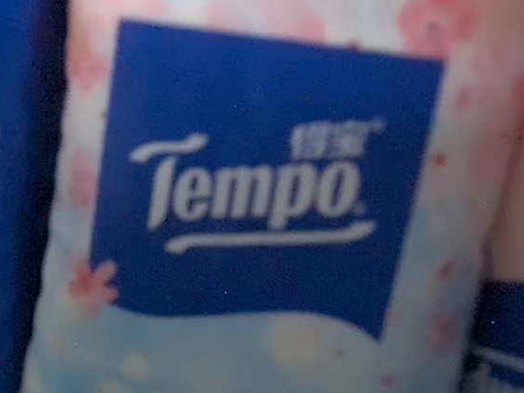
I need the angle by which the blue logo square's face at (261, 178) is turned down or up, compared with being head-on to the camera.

down by 6°

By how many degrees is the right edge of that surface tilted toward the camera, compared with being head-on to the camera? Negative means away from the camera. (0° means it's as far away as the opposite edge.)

-4

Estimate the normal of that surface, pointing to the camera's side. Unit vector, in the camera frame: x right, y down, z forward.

(0.07, 0.14, -0.99)

